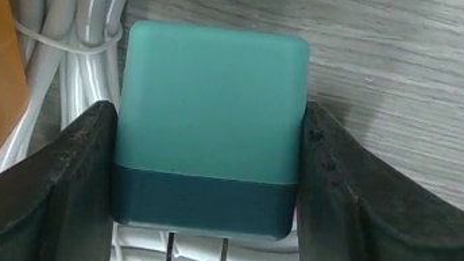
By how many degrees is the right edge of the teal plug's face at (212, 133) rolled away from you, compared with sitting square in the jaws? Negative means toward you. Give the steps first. Normal (right, down, forward): x=0.01, y=0.14, z=-0.99
Line between the fingertips: x=1.00, y=0.00, z=0.04
Result: -2
